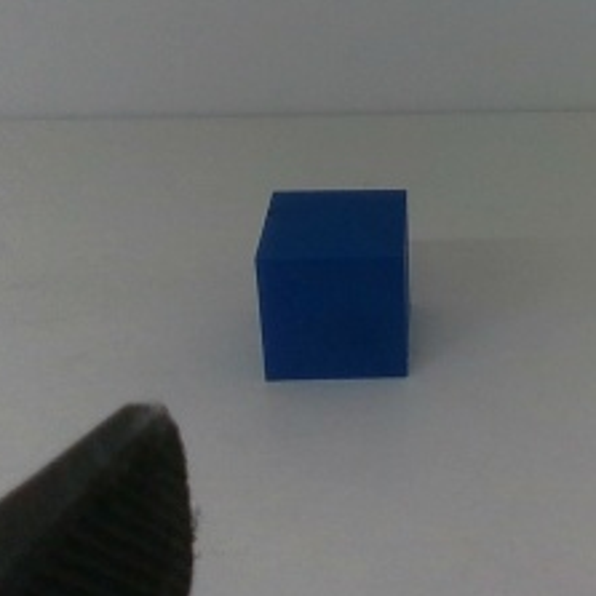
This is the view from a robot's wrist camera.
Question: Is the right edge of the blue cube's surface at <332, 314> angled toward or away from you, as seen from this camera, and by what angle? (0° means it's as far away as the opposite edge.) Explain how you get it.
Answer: Normal (right, down, forward): [-0.05, 0.54, -0.84]
Result: Toward by 2°.

